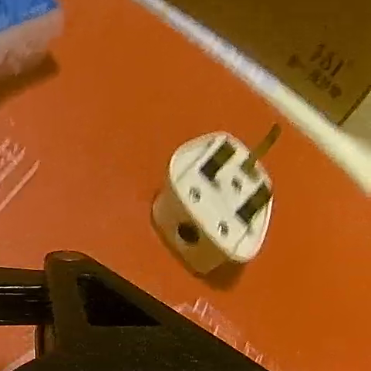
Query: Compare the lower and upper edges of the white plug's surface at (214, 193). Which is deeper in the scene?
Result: upper
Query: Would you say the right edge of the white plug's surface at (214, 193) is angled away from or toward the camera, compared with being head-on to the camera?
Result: away
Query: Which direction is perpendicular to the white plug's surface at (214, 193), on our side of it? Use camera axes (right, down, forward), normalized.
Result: (0.50, -0.51, -0.70)
